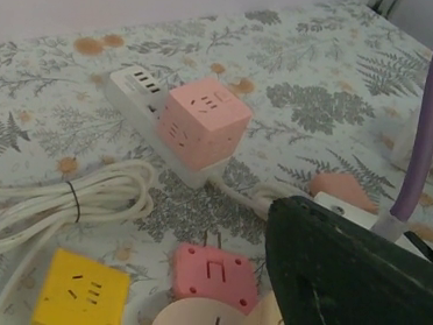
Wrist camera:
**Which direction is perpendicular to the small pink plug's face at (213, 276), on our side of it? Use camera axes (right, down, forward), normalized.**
x=0.31, y=-0.64, z=-0.71

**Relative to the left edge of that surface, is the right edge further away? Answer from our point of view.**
yes

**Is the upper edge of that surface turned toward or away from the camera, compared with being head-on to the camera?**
away from the camera

